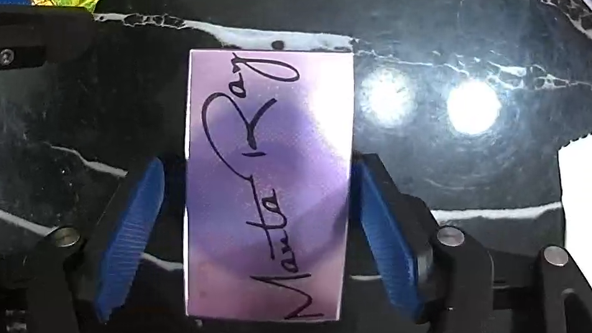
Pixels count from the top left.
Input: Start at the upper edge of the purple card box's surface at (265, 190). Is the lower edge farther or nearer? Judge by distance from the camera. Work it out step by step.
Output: Normal (right, down, forward): (0.05, 0.14, -0.99)
Result: farther
